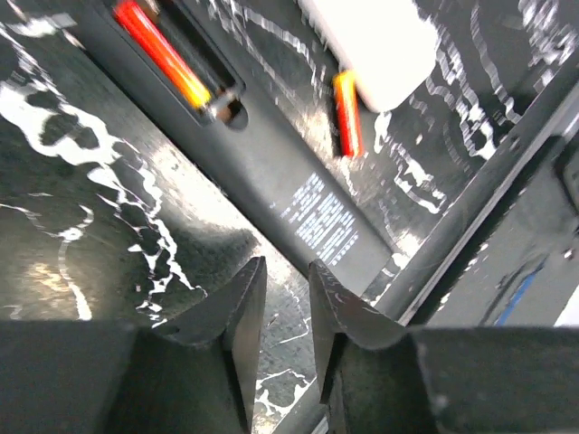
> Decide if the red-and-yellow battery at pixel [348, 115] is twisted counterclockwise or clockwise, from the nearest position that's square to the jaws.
Counterclockwise.
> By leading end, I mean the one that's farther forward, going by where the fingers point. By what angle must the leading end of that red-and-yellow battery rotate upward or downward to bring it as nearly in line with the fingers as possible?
Turn it downward by 53°.
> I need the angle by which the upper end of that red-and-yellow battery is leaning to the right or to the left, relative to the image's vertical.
To the left by 7°.
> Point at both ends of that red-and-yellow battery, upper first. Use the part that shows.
[342, 71] and [353, 157]
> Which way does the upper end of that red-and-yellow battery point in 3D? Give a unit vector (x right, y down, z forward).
[-0.16, -0.97, -0.21]
